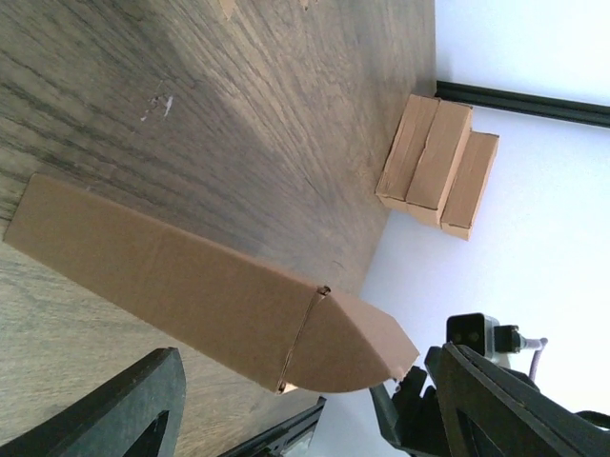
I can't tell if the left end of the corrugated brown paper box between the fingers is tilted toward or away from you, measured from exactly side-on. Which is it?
Away from me.

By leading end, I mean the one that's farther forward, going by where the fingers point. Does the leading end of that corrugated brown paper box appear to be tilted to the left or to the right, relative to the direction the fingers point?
To the left.

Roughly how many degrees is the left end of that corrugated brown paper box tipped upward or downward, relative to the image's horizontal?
24 degrees upward.

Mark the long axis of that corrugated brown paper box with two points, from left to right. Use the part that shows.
x=11, y=208 and x=408, y=382

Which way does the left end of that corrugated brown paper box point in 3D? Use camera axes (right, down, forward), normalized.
[-0.89, -0.28, 0.36]

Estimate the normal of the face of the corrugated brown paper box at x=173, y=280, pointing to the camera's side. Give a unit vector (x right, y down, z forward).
[-0.32, -0.25, -0.91]

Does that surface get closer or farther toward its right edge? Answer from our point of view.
Closer.

